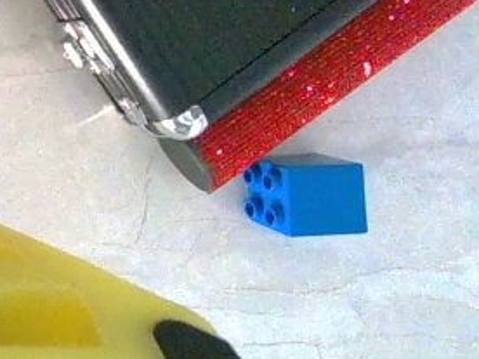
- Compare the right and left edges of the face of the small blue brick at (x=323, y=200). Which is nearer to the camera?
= Left
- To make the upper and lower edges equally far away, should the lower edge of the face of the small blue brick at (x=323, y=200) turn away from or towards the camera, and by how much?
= Turn it 11° towards the camera
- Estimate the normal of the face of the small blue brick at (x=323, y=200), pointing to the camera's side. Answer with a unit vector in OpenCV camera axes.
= x=0.50, y=0.14, z=-0.85
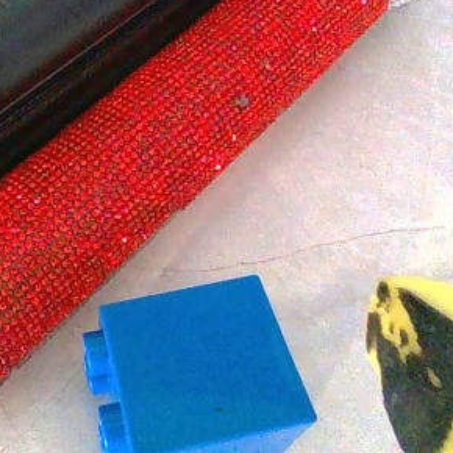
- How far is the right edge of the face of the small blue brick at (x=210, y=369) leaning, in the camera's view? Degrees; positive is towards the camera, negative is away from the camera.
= -9
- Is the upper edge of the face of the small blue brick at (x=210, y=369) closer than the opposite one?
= No
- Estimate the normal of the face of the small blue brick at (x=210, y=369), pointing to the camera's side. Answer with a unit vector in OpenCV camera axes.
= x=0.16, y=-0.47, z=-0.87
